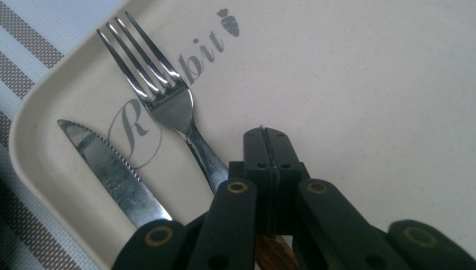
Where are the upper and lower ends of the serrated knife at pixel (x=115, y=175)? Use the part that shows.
(x=67, y=115) and (x=159, y=229)
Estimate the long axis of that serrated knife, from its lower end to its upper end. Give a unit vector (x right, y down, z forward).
[-0.69, -0.70, 0.18]
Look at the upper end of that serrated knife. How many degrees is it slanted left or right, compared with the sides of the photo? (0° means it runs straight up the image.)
39° left.
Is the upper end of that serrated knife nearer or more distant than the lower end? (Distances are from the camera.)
More distant.
